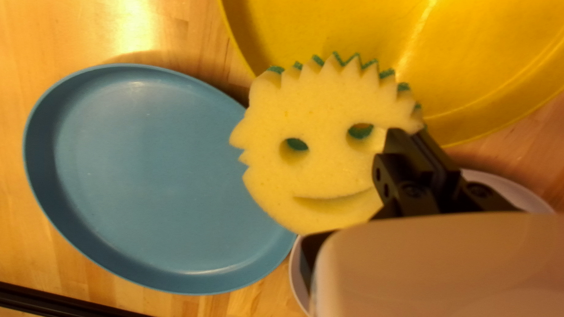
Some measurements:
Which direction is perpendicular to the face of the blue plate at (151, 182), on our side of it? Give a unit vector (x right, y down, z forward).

(-0.08, 0.48, -0.88)

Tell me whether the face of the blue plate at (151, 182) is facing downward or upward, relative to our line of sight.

Downward.

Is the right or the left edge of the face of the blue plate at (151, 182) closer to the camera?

The right edge.

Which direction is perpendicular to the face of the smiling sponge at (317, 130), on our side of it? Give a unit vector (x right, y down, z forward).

(-0.06, 0.41, -0.91)

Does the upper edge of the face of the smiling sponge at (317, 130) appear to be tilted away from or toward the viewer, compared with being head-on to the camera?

Toward the viewer.

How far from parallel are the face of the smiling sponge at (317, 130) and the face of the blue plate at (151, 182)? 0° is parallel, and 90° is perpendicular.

5 deg.

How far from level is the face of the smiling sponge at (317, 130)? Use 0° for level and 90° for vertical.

5 deg.

